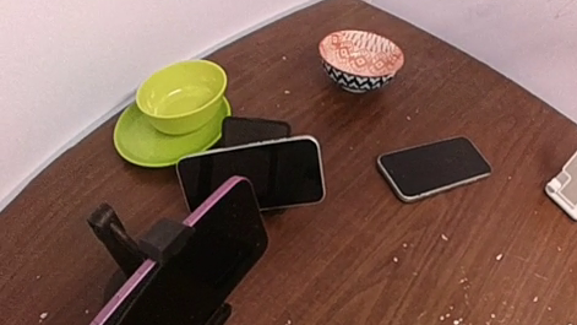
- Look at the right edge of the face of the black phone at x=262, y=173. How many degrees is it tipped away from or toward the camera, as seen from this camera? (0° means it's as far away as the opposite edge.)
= Toward by 10 deg.
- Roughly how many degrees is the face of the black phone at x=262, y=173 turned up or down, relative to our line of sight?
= Down by 24 deg.
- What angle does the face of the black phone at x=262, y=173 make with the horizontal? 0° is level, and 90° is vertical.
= 65 deg.
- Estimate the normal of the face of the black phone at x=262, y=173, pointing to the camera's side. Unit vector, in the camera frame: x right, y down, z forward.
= [-0.10, 0.37, -0.92]
